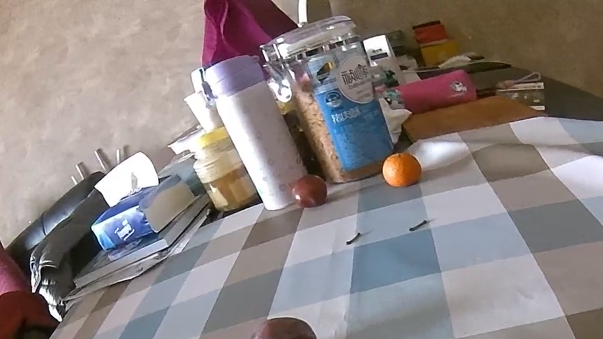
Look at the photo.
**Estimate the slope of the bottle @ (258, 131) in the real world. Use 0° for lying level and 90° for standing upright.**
86°

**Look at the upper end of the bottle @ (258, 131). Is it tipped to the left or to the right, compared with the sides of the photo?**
to the left

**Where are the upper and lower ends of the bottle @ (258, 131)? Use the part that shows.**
(228, 58) and (289, 205)

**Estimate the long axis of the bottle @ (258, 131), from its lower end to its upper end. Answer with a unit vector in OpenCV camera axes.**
[-0.35, -0.91, -0.21]

